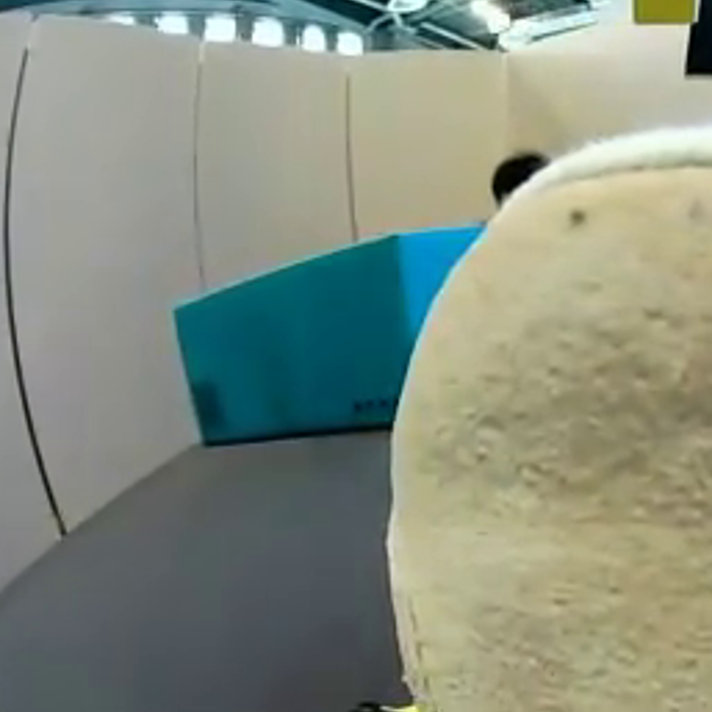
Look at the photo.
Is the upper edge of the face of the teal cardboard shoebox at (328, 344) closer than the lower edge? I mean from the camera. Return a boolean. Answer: True
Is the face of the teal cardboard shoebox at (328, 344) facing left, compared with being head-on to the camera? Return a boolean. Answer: True
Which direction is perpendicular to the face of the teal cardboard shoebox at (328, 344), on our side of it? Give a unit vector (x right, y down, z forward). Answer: (-0.57, 0.26, -0.78)
